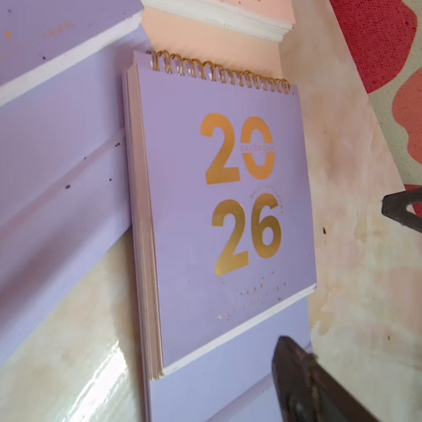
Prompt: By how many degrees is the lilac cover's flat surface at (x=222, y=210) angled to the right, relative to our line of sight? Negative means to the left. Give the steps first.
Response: Normal (right, down, forward): (0.76, -0.01, -0.65)
Result: 51

